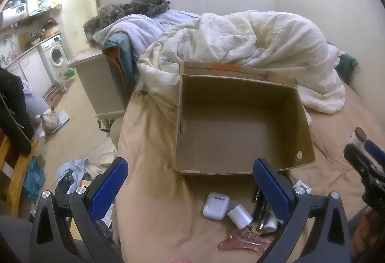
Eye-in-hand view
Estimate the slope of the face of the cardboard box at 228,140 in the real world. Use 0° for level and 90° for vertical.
18 degrees
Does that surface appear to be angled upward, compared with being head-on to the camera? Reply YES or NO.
YES
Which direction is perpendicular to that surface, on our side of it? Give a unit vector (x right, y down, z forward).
[0.03, -0.39, -0.92]
